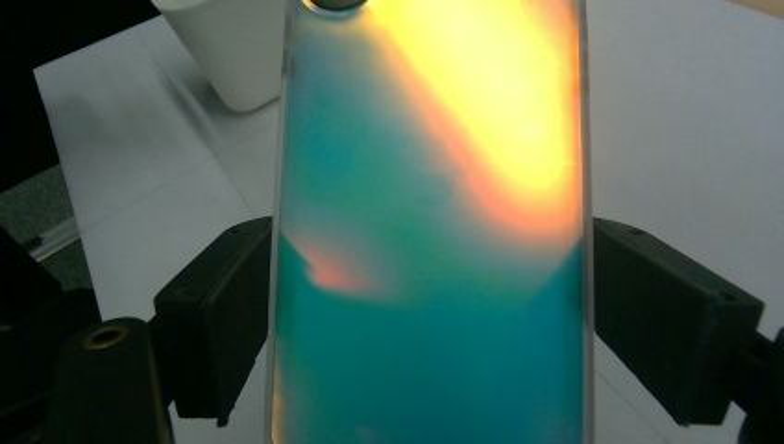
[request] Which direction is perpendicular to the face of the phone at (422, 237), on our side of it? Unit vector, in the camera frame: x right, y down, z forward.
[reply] (-0.03, -0.12, -0.99)
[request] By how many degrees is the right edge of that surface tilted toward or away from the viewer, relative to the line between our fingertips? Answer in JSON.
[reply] {"direction": "toward", "degrees": 2}
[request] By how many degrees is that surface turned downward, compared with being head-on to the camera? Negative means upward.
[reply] -5
